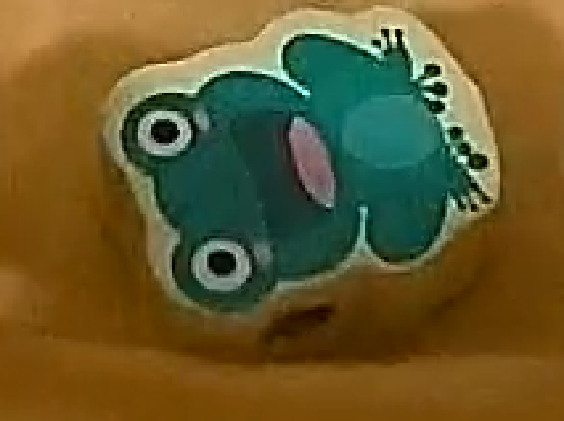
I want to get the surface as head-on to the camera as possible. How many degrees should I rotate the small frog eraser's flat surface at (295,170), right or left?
turn it left by 5°
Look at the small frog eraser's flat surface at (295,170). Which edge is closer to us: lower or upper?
lower
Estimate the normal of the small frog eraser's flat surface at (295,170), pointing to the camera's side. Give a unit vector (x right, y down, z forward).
[0.07, -0.40, -0.91]
